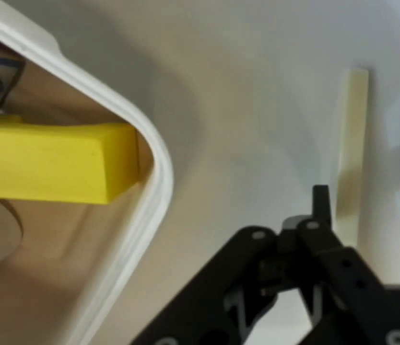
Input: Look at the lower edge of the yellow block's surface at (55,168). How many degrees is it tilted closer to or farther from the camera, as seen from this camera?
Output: 22 degrees farther from the camera
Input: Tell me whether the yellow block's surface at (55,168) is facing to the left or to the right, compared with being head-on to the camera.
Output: to the left
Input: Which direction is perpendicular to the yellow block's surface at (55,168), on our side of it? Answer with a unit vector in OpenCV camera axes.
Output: x=-0.25, y=0.32, z=-0.91
